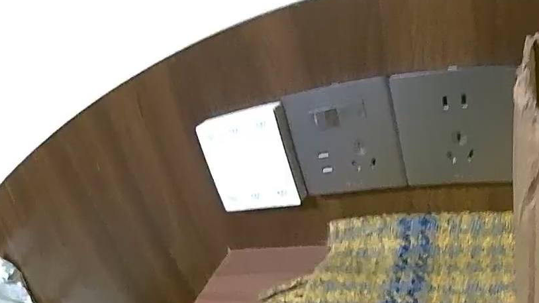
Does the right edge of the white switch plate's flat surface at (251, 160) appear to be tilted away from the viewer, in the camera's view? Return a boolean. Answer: false
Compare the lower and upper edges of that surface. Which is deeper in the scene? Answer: lower
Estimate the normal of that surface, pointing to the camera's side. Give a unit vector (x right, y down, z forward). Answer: [-0.49, 0.42, -0.76]
